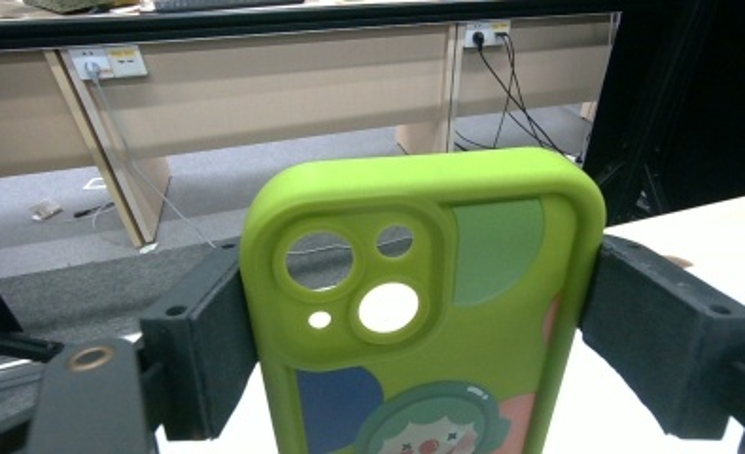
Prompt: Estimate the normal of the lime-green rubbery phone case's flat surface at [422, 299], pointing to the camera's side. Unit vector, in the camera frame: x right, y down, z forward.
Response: [0.12, 0.40, -0.91]

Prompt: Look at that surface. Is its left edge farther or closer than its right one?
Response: closer

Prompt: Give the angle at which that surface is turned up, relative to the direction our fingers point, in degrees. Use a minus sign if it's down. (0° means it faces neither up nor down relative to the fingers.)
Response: -6

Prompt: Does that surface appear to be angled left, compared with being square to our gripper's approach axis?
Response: no

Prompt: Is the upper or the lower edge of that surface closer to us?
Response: upper

